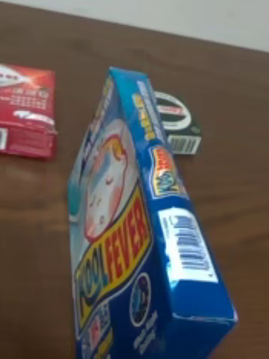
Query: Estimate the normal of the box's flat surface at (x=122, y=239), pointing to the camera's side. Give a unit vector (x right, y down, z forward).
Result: [-0.92, -0.18, -0.35]
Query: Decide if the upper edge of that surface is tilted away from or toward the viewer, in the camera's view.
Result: away from the viewer
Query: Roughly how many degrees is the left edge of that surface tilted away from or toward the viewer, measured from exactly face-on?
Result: 69° away from the viewer
